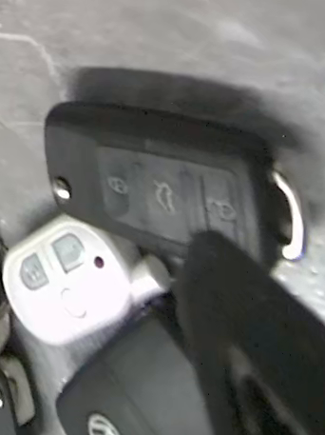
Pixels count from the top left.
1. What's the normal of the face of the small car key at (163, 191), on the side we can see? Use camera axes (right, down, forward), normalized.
[-0.44, 0.50, -0.75]
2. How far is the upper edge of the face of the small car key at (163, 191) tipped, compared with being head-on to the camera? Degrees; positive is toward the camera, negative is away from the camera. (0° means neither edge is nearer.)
32
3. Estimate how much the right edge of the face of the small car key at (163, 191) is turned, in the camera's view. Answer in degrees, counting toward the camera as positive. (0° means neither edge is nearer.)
29
